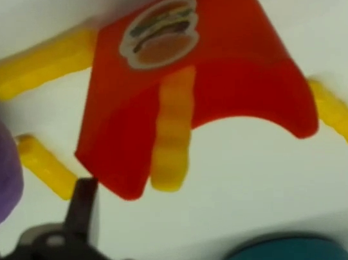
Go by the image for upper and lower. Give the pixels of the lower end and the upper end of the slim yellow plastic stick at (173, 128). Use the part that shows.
(166, 191) and (179, 65)
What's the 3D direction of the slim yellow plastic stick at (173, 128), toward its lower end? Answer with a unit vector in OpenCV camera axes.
[-0.10, 0.99, -0.07]
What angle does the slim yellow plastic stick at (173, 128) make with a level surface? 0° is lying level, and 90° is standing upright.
53°
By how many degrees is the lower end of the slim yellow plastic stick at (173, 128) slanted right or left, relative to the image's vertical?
left by 6°
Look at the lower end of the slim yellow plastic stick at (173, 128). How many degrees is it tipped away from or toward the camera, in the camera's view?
toward the camera by 5°
